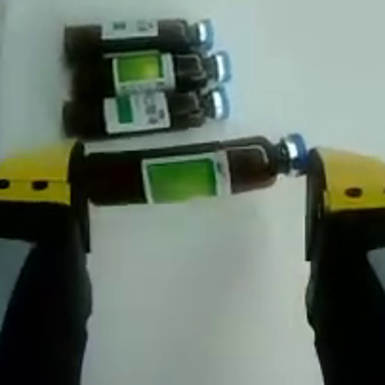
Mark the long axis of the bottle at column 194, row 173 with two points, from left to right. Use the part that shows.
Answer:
column 81, row 182 and column 306, row 152
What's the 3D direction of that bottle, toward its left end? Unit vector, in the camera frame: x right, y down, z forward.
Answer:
x=-0.98, y=0.15, z=-0.09
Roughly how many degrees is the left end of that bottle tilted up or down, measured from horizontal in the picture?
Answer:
down by 8°
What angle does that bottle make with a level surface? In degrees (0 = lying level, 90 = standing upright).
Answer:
1°
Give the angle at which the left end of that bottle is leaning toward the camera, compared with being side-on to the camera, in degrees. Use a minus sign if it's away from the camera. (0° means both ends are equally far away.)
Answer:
7
